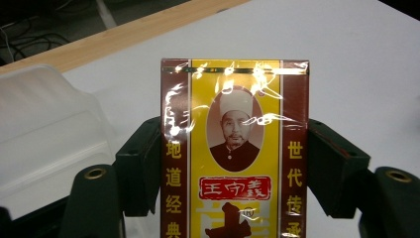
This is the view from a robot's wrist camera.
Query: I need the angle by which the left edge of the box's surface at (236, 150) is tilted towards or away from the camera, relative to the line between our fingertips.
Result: Towards by 1 deg.
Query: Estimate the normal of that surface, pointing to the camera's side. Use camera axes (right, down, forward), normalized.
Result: (0.02, -0.06, -1.00)
